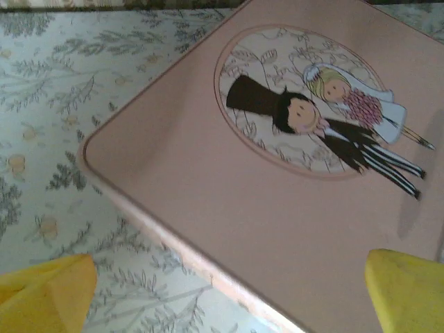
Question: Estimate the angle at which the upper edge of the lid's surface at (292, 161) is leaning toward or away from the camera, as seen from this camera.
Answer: away from the camera by 29°

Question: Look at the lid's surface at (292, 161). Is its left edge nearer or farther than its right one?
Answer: nearer

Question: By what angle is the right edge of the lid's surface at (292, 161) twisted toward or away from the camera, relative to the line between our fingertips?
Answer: away from the camera by 10°

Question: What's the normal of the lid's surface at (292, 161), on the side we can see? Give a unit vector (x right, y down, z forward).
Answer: [0.14, -0.44, -0.89]

